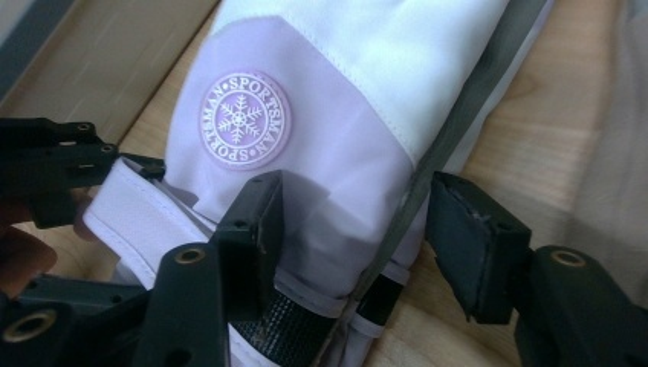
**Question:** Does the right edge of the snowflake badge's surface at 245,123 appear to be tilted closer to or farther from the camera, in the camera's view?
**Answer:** Closer

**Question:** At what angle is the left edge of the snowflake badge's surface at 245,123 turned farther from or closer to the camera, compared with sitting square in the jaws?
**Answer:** 13° farther

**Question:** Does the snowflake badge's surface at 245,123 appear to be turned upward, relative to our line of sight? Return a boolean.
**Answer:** True

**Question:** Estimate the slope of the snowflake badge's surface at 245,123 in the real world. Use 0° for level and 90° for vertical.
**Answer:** 22°

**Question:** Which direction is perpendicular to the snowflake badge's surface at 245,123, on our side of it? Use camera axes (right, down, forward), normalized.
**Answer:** [-0.22, -0.08, -0.97]

